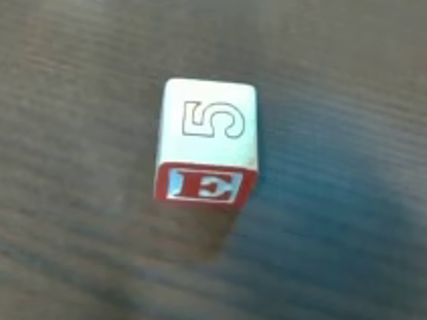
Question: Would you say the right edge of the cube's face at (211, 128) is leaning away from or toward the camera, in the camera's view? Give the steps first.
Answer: Normal (right, down, forward): x=0.13, y=-0.45, z=-0.89
Result: away from the camera

